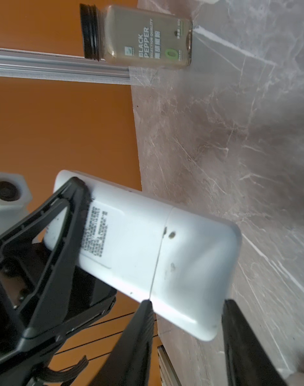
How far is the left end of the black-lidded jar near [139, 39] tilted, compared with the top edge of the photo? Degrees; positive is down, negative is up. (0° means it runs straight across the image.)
-4
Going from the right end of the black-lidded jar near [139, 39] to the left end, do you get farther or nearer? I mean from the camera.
Nearer
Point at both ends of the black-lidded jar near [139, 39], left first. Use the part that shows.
[81, 34] and [191, 43]
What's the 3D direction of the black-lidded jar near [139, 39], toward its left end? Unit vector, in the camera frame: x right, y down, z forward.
(-0.98, 0.14, -0.16)
